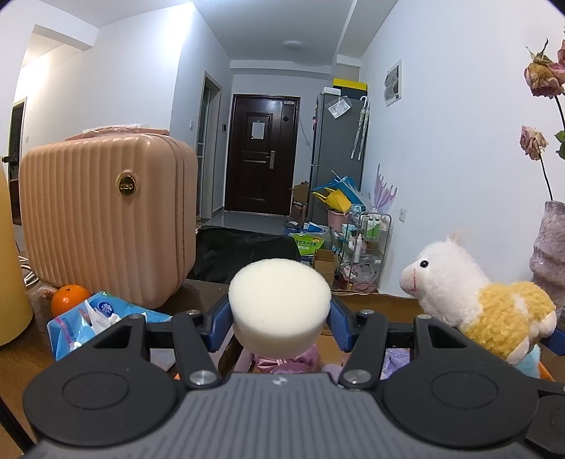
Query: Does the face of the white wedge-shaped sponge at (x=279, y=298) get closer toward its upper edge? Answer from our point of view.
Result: No
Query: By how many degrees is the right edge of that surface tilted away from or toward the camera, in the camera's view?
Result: Away by 4 deg
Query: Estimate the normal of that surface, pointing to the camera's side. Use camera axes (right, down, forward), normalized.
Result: x=0.07, y=-0.74, z=-0.67
